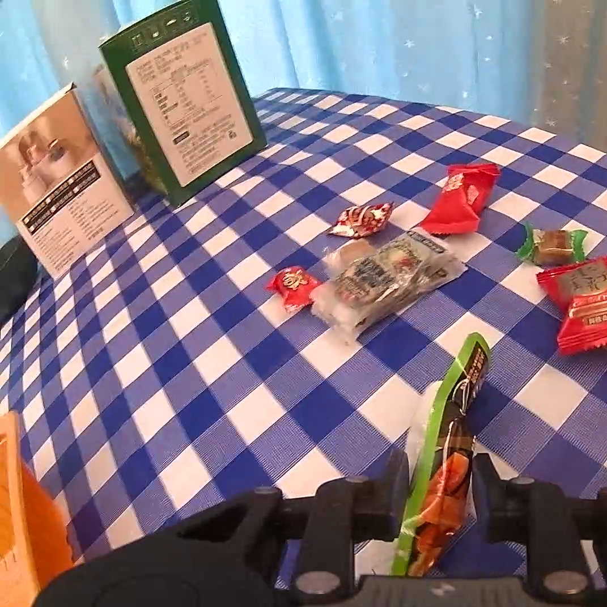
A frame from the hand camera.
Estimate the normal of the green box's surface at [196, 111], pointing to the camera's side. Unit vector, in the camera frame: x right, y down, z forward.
x=0.56, y=0.41, z=-0.72
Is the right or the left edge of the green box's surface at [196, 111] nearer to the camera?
Left.
